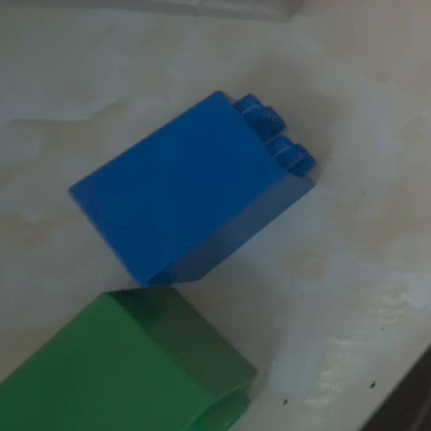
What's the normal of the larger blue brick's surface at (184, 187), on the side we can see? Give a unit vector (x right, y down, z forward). [-0.38, -0.04, -0.92]
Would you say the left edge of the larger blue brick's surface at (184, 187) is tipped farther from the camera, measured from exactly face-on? Yes
